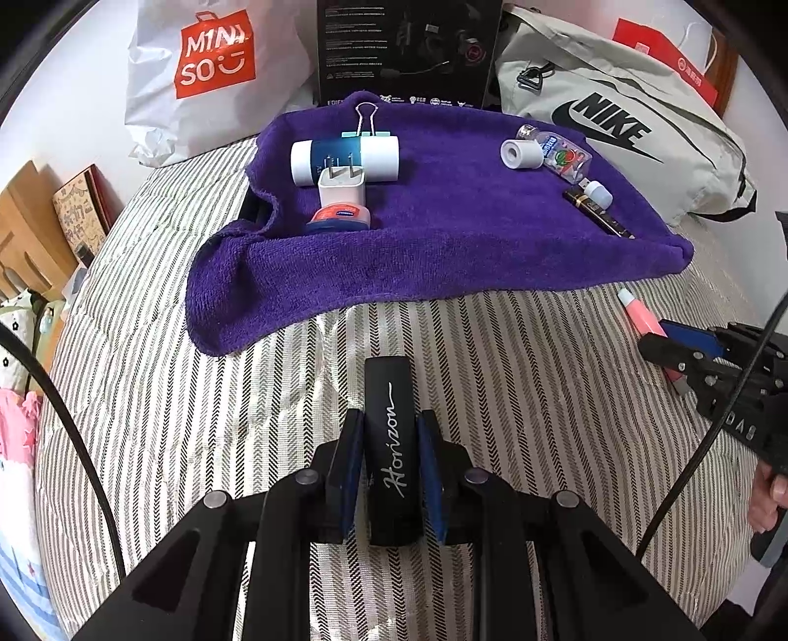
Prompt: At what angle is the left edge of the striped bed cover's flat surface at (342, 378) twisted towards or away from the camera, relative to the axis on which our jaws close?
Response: towards by 1 degree

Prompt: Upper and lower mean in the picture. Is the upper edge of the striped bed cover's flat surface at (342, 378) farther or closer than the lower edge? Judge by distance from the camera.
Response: farther

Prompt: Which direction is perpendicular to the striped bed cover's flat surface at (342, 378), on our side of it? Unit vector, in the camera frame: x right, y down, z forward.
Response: [0.04, -0.54, -0.84]

